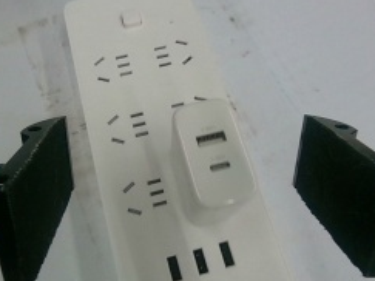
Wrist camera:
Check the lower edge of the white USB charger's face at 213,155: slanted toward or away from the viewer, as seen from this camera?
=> toward the viewer
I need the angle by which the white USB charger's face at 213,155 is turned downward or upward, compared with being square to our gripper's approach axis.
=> 38° upward
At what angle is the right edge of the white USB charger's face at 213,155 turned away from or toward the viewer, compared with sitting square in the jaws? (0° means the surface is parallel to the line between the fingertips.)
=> 4° toward the viewer
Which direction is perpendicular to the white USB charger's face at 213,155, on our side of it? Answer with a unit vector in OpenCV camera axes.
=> [0.02, -0.39, -0.92]
